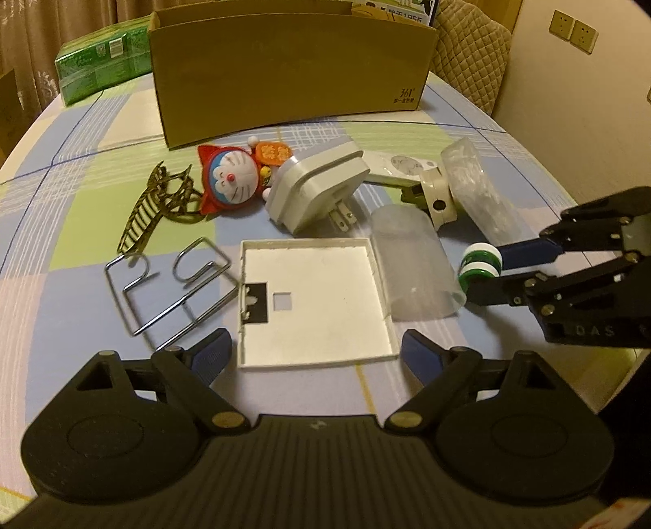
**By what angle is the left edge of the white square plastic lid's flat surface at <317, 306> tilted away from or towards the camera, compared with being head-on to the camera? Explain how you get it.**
Normal (right, down, forward): x=0.13, y=-0.61, z=-0.78
Result: towards by 7 degrees

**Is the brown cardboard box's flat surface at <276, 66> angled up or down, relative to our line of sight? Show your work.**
Normal (right, down, forward): x=0.47, y=0.77, z=-0.44
Result: down

